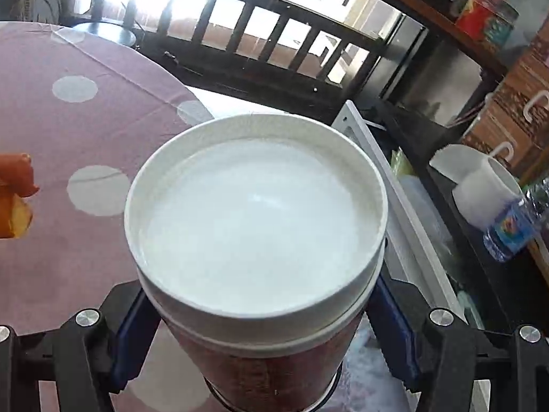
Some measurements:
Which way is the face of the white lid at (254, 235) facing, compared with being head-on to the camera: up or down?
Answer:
Up
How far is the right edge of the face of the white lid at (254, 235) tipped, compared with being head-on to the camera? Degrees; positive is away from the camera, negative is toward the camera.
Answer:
-4
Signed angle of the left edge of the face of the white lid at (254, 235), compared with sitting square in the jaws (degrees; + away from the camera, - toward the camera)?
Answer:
2
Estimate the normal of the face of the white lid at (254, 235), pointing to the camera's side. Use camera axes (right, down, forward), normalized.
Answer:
x=-0.02, y=-0.59, z=-0.81
